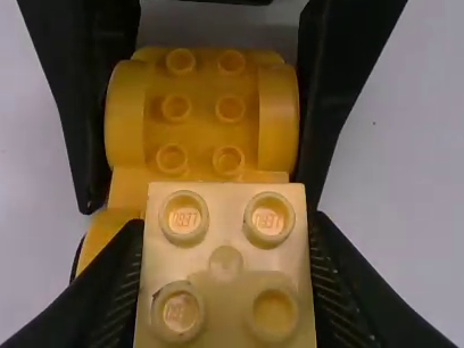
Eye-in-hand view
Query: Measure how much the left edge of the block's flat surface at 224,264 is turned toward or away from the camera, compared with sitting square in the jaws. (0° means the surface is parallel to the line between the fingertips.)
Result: 1° toward.
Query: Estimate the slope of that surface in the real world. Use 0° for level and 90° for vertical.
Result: 3°.
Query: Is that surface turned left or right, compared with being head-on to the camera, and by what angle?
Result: 0°.
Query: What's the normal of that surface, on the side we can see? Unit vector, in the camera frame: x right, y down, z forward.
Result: [0.02, -0.26, -0.96]
